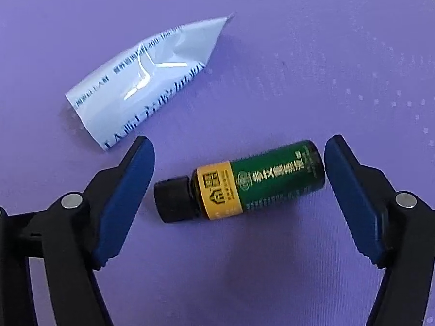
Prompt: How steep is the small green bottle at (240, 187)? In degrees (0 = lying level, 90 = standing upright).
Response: 4 degrees

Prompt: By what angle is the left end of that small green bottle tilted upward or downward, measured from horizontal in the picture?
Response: downward by 15 degrees

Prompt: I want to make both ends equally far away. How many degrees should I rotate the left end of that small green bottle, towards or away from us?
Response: turn it towards us by 2 degrees

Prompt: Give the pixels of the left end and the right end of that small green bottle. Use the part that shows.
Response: (156, 206) and (322, 161)

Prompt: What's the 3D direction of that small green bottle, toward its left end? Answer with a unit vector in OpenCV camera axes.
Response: (-0.96, 0.26, 0.08)

